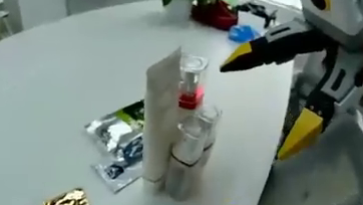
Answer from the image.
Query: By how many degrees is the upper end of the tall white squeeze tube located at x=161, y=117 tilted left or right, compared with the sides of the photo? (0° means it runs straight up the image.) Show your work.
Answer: Ends: upper x=166, y=47; lower x=152, y=187
Result: right by 6°
